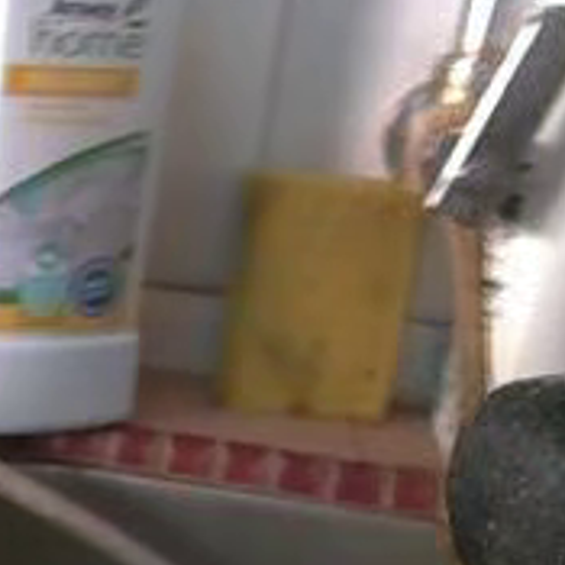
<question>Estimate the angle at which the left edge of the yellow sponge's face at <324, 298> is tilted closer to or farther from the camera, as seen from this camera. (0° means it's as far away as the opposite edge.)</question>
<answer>Closer by 7°.</answer>
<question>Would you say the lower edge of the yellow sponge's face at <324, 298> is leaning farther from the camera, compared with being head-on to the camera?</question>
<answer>Yes.</answer>
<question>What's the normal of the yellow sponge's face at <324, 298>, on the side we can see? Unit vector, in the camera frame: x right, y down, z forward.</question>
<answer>x=0.09, y=0.23, z=-0.97</answer>
